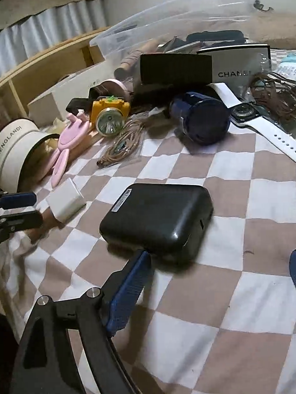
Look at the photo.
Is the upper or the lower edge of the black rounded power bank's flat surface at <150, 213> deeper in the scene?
upper
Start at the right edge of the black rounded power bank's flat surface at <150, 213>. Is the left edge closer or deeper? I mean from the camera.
deeper
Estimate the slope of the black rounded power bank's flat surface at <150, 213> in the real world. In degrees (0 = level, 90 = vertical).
0 degrees
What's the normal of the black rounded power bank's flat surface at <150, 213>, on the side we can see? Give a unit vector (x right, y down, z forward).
[-0.40, -0.67, -0.62]
